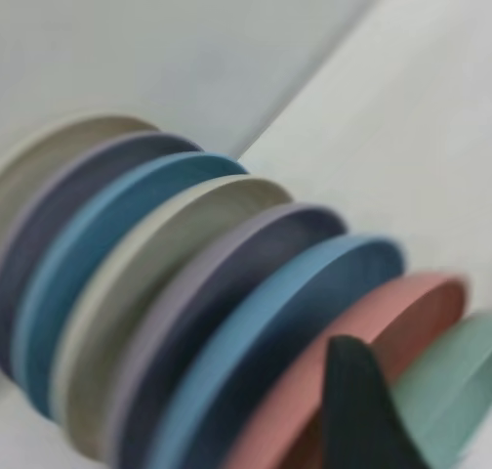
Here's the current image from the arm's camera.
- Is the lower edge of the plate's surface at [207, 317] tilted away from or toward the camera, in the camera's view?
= away
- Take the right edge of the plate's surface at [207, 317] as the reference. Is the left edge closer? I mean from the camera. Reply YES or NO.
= YES
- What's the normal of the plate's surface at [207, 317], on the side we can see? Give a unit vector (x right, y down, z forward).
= [0.67, 0.45, -0.59]
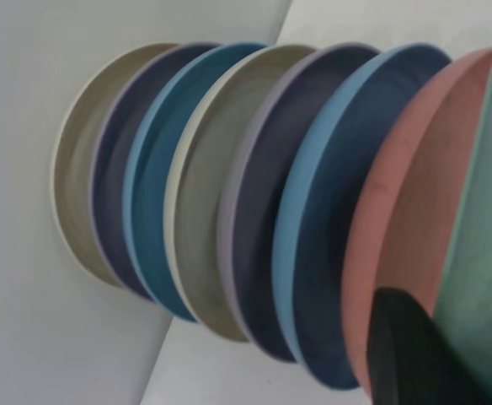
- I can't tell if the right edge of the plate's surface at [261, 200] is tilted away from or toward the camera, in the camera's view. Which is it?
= away
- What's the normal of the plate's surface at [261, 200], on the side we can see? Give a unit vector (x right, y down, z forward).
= [0.70, 0.25, -0.67]
